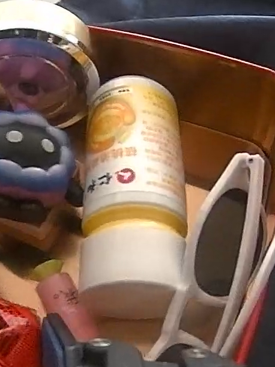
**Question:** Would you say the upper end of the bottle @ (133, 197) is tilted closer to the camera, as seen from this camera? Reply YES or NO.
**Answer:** NO

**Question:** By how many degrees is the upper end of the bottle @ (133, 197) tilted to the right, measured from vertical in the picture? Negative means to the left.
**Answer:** 0

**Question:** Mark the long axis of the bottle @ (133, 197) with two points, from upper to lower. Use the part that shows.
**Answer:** (130, 75) and (129, 319)

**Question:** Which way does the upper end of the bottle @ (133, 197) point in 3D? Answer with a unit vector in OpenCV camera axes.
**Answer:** [0.00, -0.84, 0.54]

